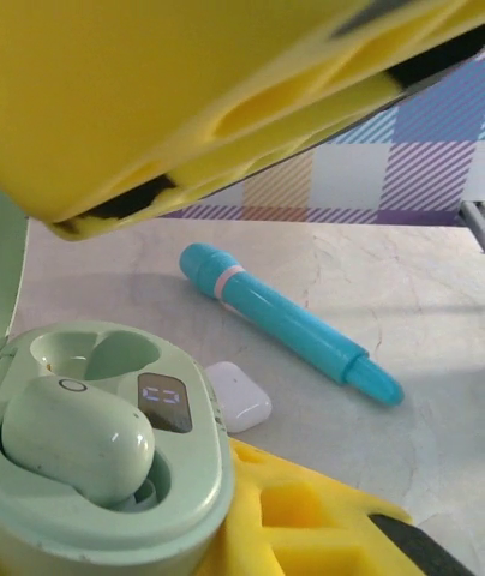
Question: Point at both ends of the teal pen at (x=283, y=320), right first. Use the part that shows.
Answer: (x=401, y=401) and (x=183, y=252)

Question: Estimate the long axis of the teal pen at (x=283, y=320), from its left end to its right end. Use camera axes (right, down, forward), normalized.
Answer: x=0.68, y=0.48, z=-0.56

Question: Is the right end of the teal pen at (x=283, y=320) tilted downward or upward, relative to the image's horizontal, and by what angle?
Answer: Downward by 34°.

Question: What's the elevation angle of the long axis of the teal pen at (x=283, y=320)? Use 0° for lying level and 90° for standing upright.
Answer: 4°.

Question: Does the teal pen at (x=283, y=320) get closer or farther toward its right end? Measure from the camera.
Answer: Closer.

